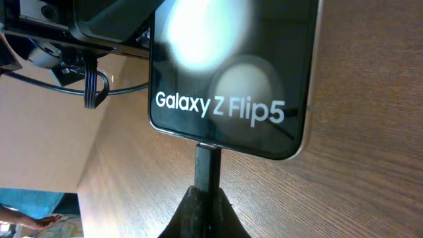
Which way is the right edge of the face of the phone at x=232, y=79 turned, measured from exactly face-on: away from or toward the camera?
toward
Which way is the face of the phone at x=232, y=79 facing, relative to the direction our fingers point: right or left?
left
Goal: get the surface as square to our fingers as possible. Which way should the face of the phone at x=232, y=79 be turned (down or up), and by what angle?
turn it down by 20 degrees
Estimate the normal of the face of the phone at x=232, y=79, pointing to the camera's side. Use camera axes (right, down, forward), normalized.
x=-0.55, y=0.07, z=-0.83
